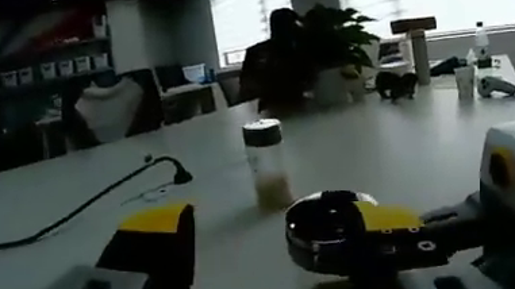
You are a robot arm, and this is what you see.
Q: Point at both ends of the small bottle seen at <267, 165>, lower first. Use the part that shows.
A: <275, 210> and <259, 119>
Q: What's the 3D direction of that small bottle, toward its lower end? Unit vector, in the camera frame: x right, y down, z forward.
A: x=0.16, y=0.93, z=0.32
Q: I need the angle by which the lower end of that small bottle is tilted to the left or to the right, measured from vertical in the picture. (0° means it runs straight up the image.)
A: right by 10°
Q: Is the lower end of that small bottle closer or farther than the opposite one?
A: farther
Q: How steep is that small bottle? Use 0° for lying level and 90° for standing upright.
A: 88°
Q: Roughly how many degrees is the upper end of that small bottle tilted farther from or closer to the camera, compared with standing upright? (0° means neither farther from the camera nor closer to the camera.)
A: closer by 2°
